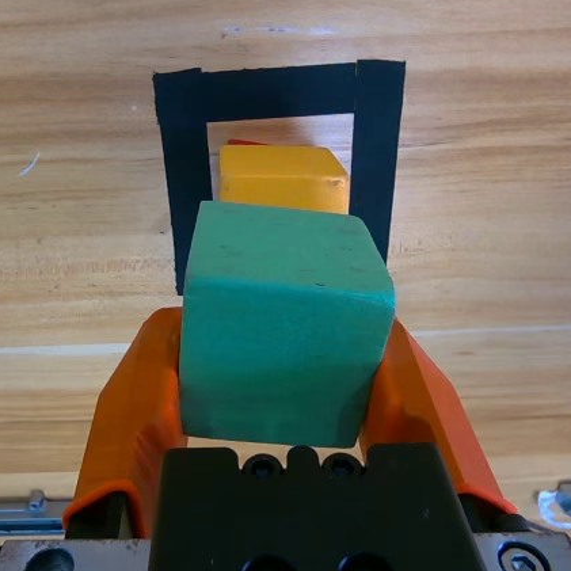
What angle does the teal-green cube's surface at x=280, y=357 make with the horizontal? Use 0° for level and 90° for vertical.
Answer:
3°
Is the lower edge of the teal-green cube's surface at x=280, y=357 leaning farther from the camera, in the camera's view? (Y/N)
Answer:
Y
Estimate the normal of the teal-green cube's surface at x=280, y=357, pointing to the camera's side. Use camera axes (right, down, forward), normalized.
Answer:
x=0.05, y=0.50, z=-0.87
